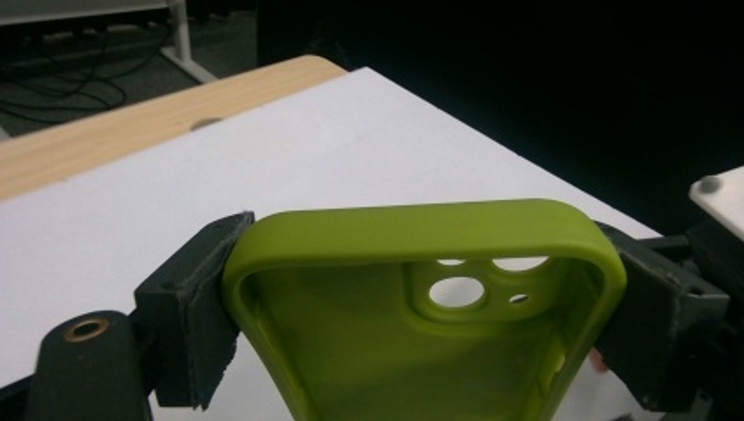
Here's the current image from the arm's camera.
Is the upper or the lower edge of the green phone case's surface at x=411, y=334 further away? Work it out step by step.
Normal (right, down, forward): (-0.01, 0.58, -0.82)
Result: lower
